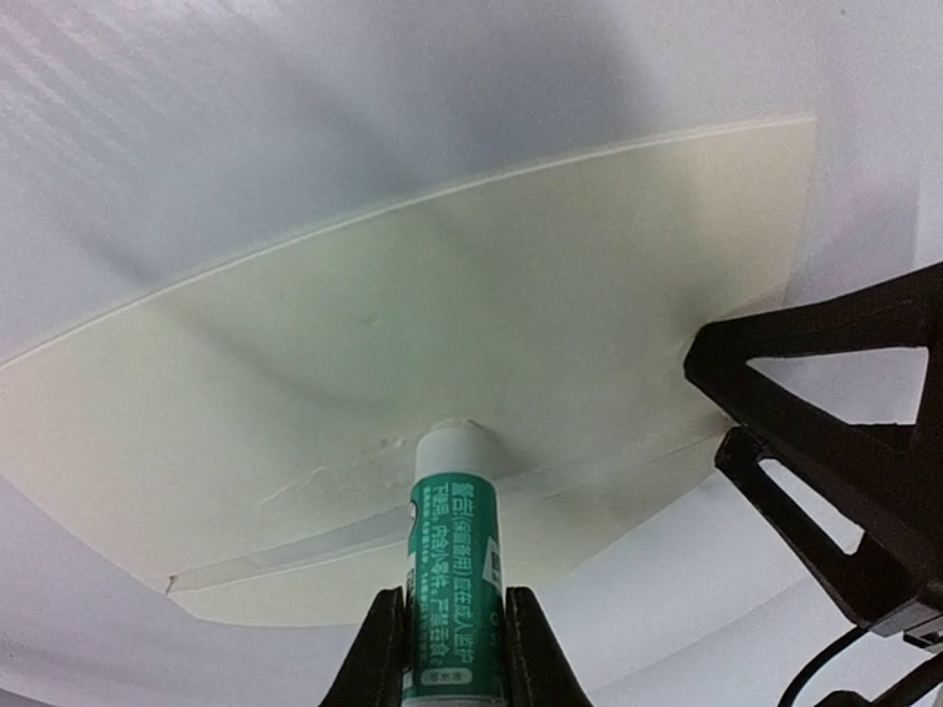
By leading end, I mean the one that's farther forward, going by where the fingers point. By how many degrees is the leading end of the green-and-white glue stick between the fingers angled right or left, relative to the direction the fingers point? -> 1 degree right.
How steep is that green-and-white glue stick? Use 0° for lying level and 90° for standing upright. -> 77 degrees.
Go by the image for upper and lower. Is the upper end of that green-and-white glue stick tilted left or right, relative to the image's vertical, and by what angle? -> 0 degrees.
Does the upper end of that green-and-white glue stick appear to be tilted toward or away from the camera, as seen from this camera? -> Away from the camera.
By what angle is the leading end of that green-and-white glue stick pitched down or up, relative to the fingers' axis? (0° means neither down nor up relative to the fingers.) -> 14 degrees up.
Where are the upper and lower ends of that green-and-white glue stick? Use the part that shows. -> [456, 421] and [454, 706]
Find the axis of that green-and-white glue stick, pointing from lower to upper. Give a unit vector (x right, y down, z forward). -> (-0.02, -0.65, 0.76)
